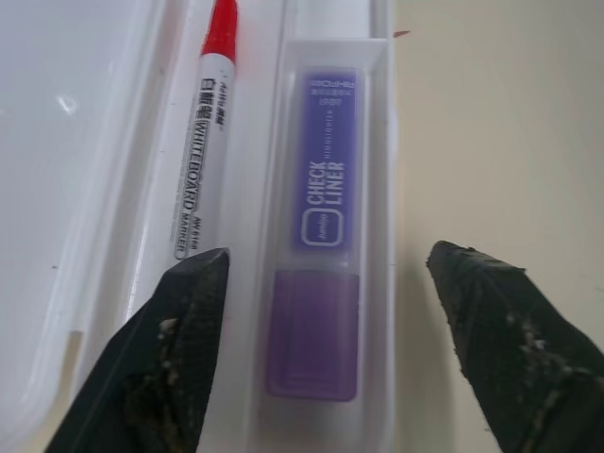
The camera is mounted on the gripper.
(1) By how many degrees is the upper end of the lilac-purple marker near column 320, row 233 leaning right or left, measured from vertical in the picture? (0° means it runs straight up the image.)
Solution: Right by 3 degrees
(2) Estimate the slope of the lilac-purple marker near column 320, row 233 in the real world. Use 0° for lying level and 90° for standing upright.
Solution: 1 degree
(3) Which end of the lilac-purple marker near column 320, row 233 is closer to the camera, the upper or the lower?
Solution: Lower
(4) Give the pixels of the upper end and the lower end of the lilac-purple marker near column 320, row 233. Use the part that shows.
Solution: column 329, row 69 and column 310, row 399
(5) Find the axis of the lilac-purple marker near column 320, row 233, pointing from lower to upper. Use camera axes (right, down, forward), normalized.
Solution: [0.07, -0.96, 0.27]
